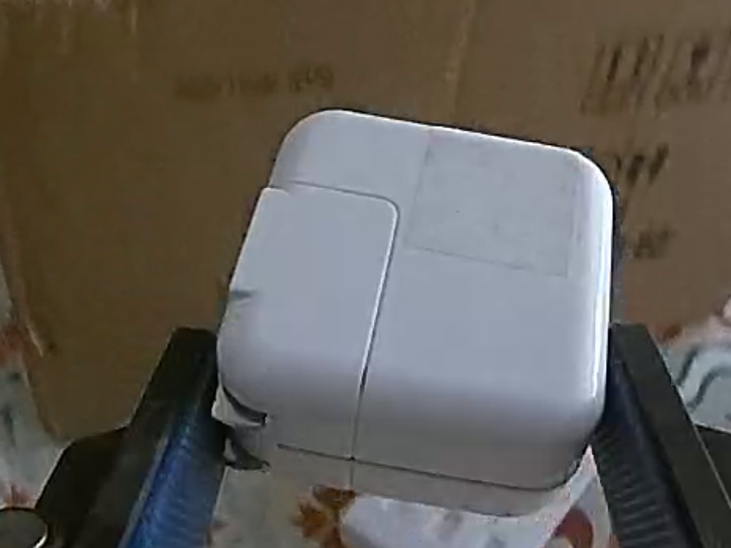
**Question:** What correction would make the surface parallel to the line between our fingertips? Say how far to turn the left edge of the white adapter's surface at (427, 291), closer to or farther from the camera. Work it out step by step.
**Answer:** Normal (right, down, forward): (0.06, -0.53, -0.85)
Line between the fingertips: (1.00, 0.01, -0.03)
Result: Turn it 4 degrees farther from the camera.

